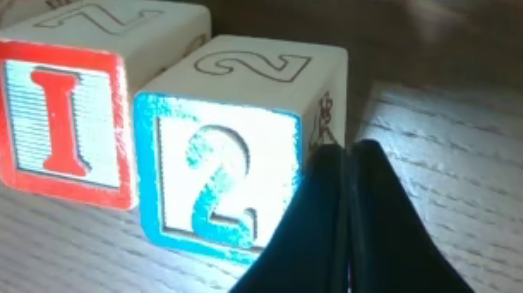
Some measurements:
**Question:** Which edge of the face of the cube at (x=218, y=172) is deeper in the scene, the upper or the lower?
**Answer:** the lower edge

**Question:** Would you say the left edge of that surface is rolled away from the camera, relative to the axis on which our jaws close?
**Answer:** yes

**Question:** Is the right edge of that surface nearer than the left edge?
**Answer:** yes

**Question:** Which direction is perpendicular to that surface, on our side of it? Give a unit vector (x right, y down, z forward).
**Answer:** [-0.35, 0.44, -0.83]

